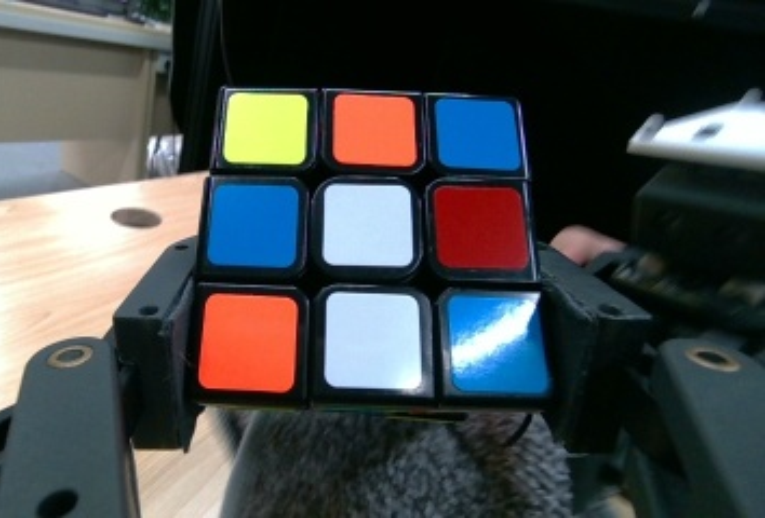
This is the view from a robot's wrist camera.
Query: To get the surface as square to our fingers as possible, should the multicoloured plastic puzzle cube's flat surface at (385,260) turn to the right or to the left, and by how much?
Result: turn it 4° right
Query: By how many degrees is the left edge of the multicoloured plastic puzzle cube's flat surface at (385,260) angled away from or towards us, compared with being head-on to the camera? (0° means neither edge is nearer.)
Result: 6° towards
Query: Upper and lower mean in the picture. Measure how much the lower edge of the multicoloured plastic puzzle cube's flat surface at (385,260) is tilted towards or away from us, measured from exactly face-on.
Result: 18° towards
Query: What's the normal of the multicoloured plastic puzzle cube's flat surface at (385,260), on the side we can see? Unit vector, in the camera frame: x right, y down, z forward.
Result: [0.09, -0.31, -0.94]
